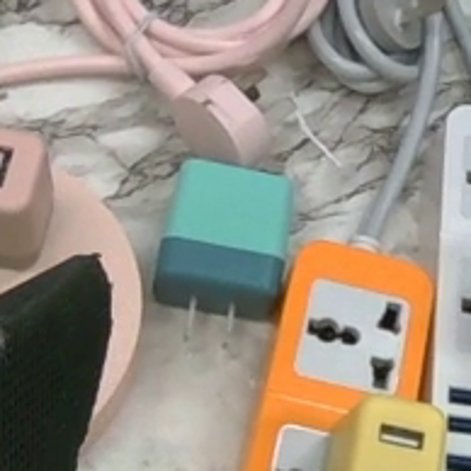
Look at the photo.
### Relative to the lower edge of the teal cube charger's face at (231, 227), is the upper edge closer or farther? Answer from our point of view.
farther

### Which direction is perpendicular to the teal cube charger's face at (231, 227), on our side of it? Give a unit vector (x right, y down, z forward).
(0.12, -0.43, -0.90)

